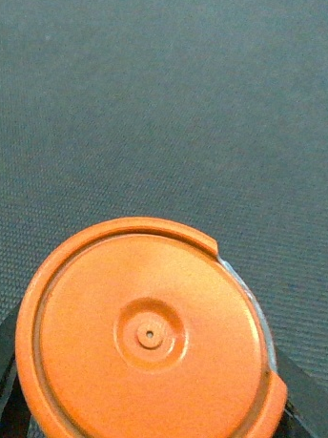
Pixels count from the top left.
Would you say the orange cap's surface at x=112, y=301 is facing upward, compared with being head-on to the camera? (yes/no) Yes
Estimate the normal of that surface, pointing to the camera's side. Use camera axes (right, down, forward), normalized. [0.21, -0.41, -0.89]
